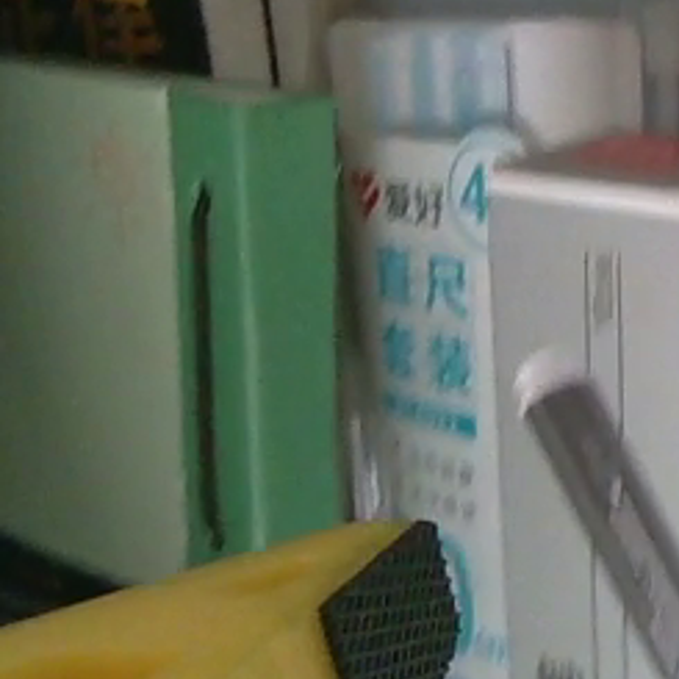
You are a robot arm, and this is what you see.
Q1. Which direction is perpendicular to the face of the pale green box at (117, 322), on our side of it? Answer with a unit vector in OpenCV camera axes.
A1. x=-0.77, y=0.25, z=-0.59

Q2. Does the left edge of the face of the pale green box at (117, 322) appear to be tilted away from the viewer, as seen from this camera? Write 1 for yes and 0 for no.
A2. 1

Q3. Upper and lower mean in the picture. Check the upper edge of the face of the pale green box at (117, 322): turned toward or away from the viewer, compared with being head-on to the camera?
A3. toward

